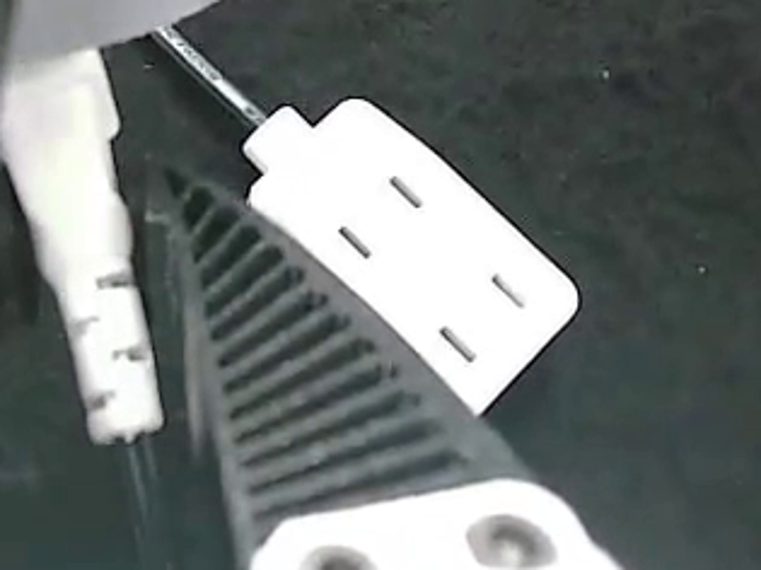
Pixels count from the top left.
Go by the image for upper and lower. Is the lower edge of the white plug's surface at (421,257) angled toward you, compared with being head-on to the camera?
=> Yep.
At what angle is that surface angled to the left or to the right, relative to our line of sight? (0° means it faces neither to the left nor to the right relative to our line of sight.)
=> 10° to the right.
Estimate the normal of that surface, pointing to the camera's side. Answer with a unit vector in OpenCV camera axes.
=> (0.14, -0.17, -0.97)
